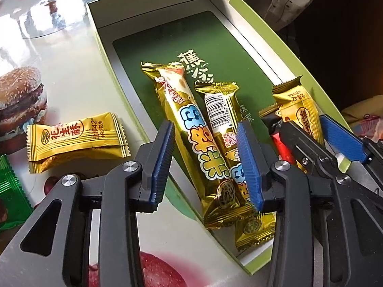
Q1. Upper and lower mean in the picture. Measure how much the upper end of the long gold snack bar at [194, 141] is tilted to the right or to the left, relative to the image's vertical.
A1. 23° left

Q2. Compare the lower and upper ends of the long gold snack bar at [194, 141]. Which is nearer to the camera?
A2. lower

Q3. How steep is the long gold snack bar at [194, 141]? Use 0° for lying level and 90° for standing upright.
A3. 7°

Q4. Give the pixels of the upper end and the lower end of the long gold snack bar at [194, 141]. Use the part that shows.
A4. [160, 55] and [231, 223]

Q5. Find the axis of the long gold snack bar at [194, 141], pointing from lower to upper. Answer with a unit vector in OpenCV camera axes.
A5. [-0.36, -0.89, 0.29]

